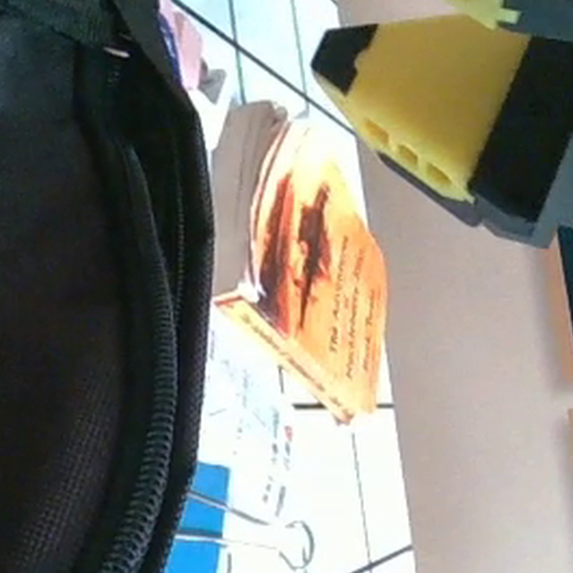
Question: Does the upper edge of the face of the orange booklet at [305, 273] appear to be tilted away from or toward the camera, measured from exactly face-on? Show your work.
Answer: Normal (right, down, forward): [0.90, -0.09, -0.42]
Result: Away

